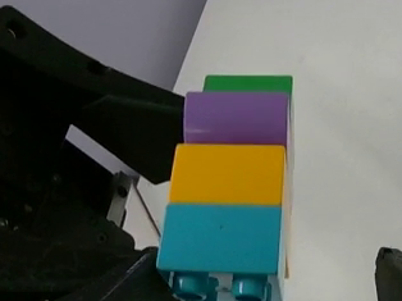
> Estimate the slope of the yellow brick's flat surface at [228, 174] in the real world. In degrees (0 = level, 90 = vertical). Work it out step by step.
Normal (right, down, forward): x=-0.22, y=-0.54, z=-0.81
Up: x=-0.86, y=-0.16, z=-0.49
Result: 48°
